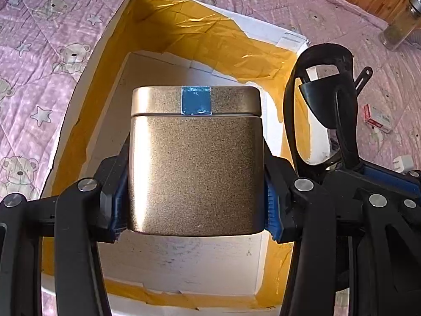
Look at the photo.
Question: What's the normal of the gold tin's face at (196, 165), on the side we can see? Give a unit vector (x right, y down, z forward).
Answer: x=0.07, y=0.00, z=-1.00

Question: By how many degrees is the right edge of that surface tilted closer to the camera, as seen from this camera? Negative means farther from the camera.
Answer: -1

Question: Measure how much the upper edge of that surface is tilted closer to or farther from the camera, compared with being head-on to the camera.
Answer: 2° closer to the camera

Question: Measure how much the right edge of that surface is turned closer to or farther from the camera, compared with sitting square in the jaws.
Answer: 0°

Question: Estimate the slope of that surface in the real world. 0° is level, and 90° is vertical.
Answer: 22°

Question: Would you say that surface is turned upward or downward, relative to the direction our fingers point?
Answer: upward

